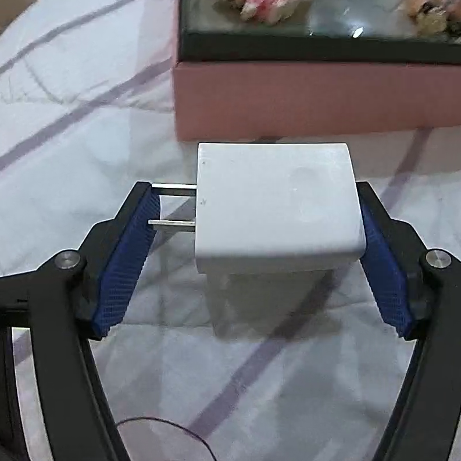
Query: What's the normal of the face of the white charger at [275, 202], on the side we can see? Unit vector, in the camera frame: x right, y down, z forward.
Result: [0.02, -0.30, -0.95]
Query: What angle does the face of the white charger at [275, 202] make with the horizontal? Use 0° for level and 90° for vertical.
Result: 4 degrees
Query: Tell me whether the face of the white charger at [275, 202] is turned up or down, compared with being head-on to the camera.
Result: Up
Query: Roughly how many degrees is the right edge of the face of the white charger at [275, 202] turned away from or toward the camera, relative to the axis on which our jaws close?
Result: Away from the camera by 3 degrees
